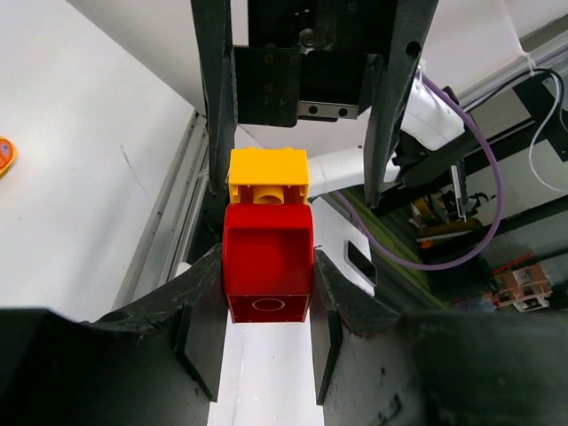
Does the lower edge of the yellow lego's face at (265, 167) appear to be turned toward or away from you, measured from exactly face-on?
Toward.
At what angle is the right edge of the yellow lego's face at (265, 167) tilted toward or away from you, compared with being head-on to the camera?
0°.
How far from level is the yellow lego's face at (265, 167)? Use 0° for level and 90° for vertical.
45°.
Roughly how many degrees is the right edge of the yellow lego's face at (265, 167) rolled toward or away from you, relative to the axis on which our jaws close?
2° away.
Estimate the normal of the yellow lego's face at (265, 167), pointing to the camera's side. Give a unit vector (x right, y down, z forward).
x=0.04, y=-0.56, z=-0.83
